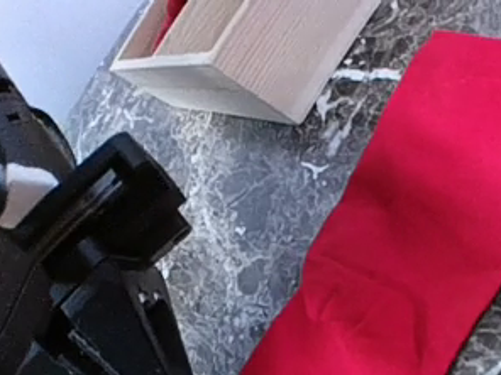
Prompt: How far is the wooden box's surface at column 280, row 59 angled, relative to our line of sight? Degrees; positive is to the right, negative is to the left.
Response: 28

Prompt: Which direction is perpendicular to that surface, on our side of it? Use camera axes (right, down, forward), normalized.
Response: x=0.43, y=0.18, z=-0.88

